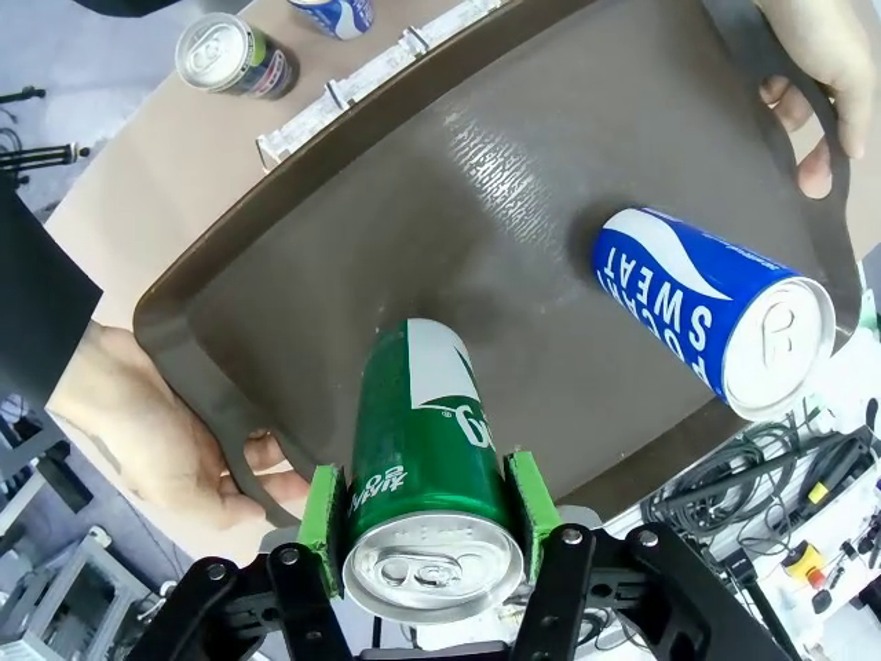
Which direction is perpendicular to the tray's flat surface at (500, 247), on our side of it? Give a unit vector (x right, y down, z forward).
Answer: [0.08, 0.45, -0.89]
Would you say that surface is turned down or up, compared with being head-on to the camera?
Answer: down
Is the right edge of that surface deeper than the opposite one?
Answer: yes
